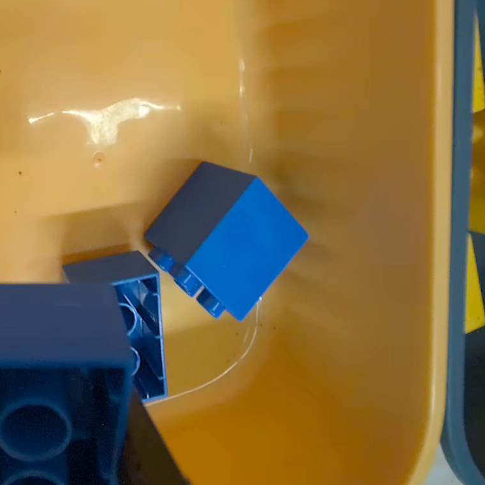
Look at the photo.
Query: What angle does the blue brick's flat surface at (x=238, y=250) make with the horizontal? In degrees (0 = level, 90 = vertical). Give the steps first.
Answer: Normal (right, down, forward): (0.56, 0.29, -0.77)
Up: (0.55, 0.31, -0.77)
Result: 1°.
